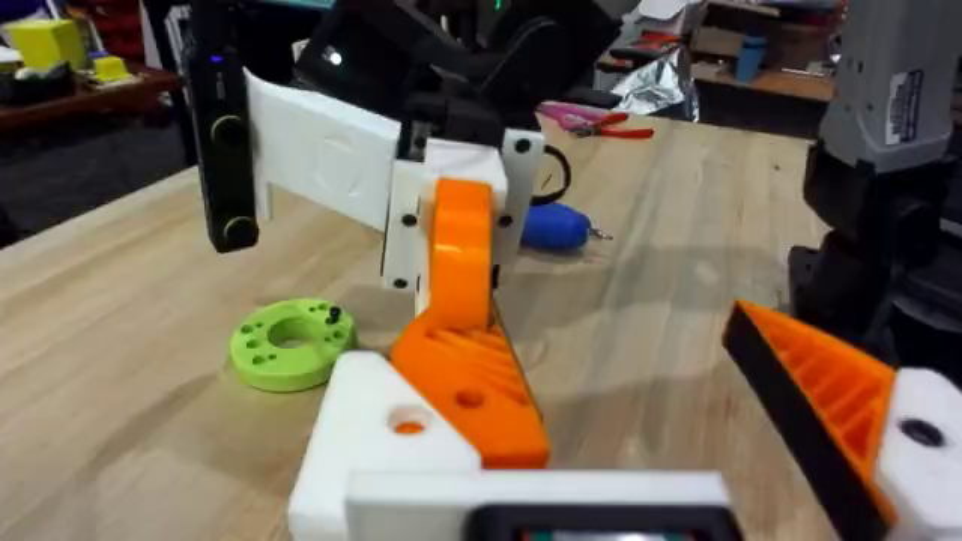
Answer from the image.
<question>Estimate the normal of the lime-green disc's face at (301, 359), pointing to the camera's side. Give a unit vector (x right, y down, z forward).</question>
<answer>(0.04, -0.82, -0.57)</answer>
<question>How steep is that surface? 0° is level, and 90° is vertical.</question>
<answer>1 degree</answer>
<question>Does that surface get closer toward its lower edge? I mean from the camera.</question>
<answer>yes</answer>
